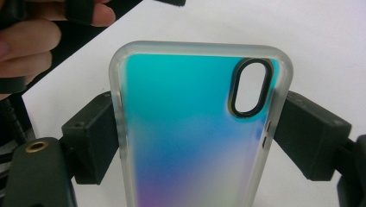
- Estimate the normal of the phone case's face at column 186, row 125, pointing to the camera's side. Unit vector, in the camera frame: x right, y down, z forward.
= [0.00, 0.42, -0.91]
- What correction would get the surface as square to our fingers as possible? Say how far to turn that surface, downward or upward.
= turn it 7° upward
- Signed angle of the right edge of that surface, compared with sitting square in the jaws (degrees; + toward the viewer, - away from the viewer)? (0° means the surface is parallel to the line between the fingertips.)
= 0
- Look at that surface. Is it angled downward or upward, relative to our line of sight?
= downward
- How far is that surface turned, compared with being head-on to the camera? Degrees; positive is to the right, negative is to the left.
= 1
